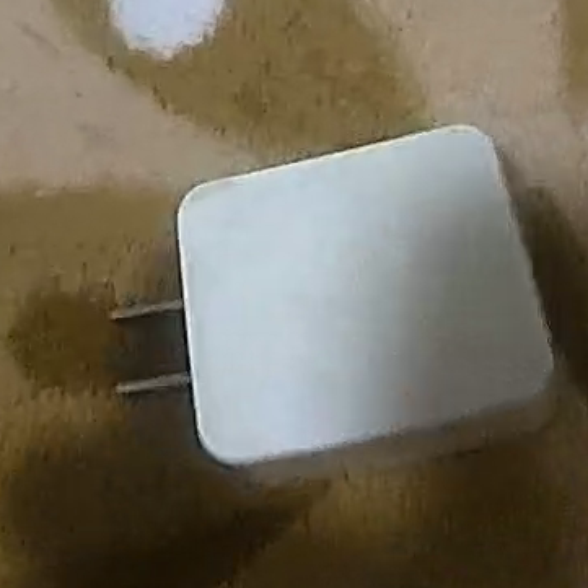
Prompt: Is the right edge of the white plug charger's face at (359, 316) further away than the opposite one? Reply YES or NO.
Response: NO

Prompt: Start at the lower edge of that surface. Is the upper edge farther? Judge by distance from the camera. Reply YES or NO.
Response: YES

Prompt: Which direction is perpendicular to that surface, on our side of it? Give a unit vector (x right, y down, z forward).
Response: x=-0.22, y=-0.31, z=-0.93

